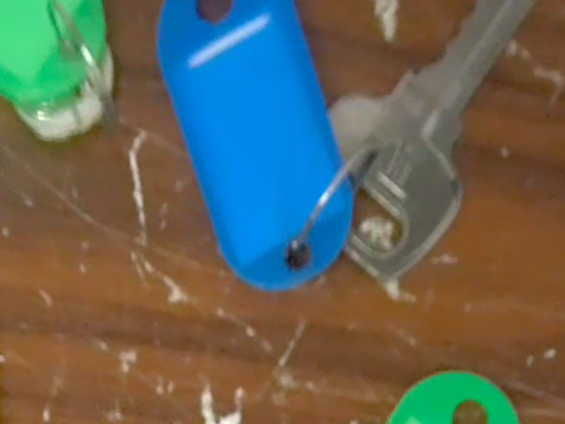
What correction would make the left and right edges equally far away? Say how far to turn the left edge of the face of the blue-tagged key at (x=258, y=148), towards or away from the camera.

turn it towards the camera by 2°

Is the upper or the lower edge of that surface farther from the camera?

the upper edge

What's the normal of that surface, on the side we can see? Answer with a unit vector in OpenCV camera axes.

x=-0.01, y=-0.38, z=-0.93

